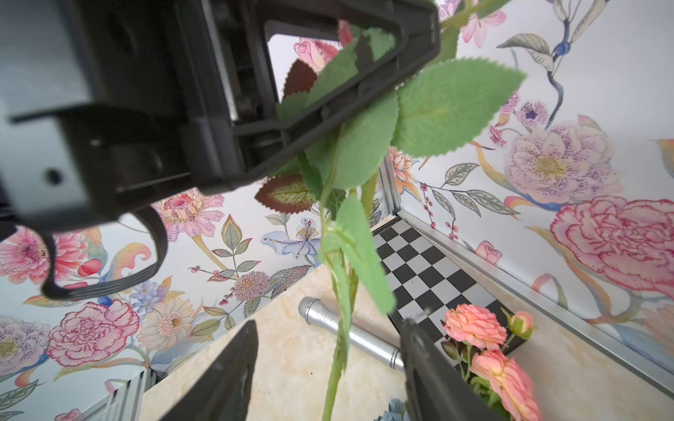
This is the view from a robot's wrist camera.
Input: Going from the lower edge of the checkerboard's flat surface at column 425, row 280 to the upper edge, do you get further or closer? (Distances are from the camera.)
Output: further
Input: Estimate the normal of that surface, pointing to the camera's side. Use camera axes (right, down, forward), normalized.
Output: [-0.31, -0.76, -0.57]
